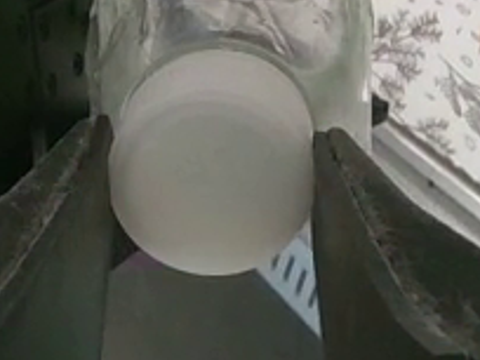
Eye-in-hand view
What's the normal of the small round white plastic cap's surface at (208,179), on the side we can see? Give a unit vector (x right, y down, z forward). x=0.06, y=0.45, z=-0.89
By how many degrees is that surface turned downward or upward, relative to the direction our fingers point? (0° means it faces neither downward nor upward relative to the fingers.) up by 32°
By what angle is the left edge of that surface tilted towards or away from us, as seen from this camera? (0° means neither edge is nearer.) towards by 2°
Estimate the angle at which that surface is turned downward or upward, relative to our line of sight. down by 27°
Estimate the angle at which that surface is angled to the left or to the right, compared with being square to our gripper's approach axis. right by 3°
